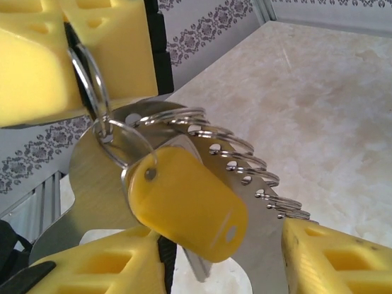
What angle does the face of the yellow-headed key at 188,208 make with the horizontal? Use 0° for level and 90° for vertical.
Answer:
73 deg.
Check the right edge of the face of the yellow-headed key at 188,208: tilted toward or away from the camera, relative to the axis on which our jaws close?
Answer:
Away.
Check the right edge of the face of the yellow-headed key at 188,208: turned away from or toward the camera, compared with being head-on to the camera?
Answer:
Away.
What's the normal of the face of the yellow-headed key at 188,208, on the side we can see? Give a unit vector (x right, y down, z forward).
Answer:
[0.47, 0.01, -0.88]
